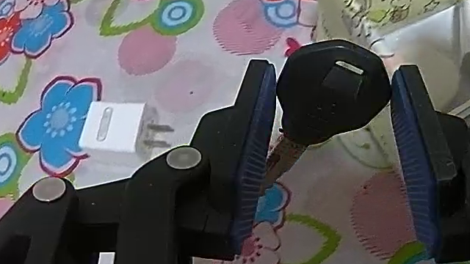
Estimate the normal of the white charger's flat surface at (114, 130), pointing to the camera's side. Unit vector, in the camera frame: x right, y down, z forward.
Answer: x=-0.25, y=-0.45, z=-0.85
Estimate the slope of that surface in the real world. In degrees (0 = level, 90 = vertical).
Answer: 2°
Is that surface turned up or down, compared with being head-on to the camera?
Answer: up
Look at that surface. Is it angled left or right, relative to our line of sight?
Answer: left
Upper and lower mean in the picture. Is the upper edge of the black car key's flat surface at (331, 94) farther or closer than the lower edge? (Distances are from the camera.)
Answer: closer
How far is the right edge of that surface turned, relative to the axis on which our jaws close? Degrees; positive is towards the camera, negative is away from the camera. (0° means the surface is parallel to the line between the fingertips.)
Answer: 4
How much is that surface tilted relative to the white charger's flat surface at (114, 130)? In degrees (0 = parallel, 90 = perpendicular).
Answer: 47°
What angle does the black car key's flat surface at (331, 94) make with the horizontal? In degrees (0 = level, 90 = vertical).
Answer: 48°
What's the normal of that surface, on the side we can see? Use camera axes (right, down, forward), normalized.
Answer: x=-0.25, y=0.34, z=-0.91
